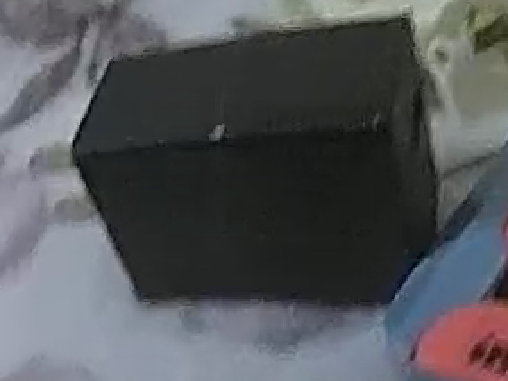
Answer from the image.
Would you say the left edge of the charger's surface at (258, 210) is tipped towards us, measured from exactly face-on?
No

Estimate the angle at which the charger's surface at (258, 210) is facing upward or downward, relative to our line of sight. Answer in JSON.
{"direction": "down", "degrees": 44}

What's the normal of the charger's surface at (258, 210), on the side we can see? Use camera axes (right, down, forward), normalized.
[-0.23, 0.67, -0.71]

